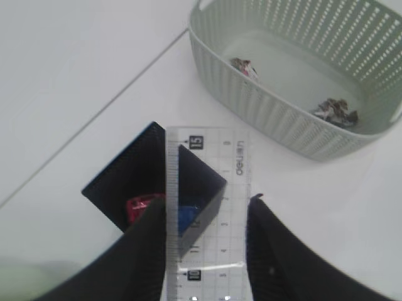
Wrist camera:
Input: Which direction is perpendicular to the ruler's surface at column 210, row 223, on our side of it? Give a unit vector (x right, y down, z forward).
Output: (0.10, 0.23, -0.97)
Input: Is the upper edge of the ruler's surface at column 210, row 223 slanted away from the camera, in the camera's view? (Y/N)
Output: N
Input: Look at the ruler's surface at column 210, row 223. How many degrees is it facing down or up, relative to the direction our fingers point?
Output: 9° up
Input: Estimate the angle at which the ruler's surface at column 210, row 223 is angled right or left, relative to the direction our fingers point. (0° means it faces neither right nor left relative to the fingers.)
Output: 6° right
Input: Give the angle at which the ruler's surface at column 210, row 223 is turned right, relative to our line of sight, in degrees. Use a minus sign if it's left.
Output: 8
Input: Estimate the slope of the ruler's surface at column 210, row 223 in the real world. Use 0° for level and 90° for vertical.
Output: 36°
